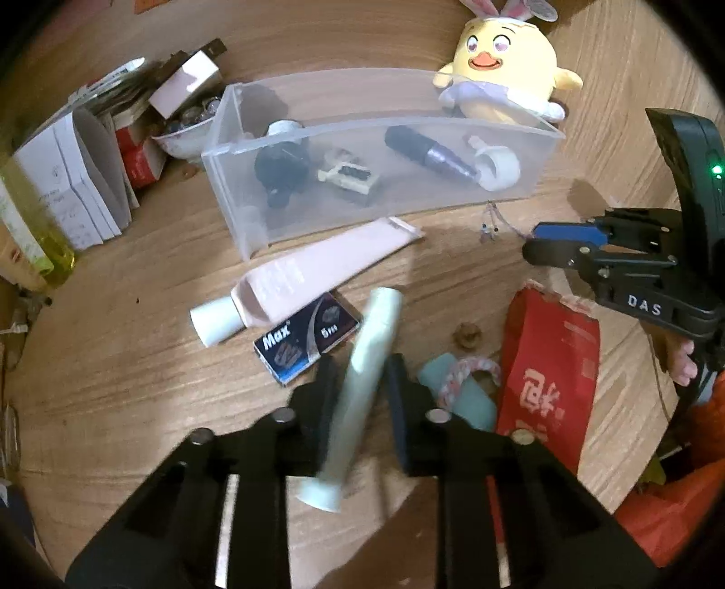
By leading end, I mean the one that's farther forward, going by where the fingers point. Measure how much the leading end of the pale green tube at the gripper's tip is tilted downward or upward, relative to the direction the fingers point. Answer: Upward by 46 deg.
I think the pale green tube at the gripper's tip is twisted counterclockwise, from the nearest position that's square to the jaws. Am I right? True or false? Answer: False.
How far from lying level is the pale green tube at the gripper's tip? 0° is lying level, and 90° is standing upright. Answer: 5 deg.
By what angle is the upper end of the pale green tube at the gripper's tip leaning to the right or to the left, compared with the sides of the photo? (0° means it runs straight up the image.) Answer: To the right by 17 deg.
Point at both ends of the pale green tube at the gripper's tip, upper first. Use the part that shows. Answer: (389, 287) and (322, 510)
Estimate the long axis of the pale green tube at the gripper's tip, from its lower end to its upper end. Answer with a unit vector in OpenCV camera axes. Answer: x=0.27, y=-0.85, z=0.46
